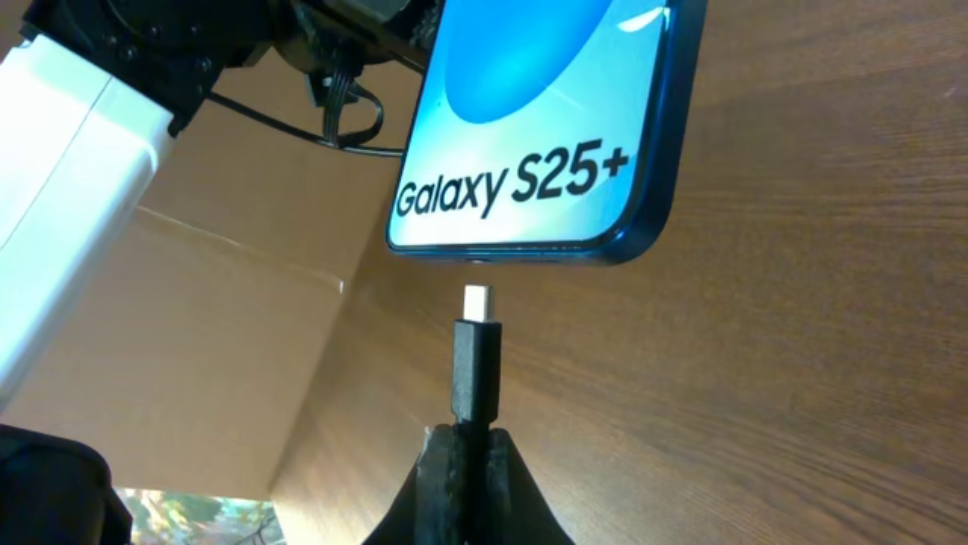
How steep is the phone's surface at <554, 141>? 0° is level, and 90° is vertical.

8 deg

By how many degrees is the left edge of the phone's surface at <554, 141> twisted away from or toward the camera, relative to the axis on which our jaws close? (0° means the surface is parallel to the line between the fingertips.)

48 deg away

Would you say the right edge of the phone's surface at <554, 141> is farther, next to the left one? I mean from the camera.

no

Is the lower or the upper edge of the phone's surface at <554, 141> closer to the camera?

lower

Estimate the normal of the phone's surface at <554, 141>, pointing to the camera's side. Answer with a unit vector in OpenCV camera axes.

(-0.73, -0.23, -0.64)

